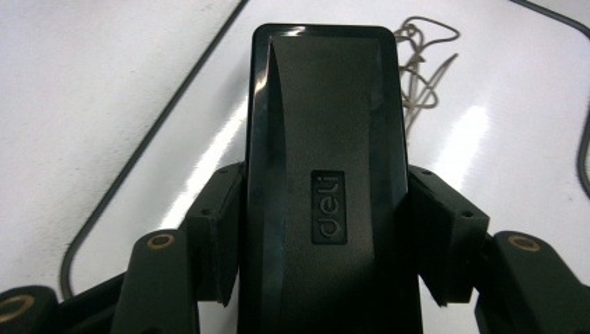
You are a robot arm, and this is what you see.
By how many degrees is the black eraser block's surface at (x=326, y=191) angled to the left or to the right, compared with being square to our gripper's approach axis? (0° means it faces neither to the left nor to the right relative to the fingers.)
to the right by 1°
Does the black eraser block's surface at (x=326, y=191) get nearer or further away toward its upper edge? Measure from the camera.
further away
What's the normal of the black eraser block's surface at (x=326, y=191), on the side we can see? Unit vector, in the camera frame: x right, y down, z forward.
[0.02, -0.28, -0.96]
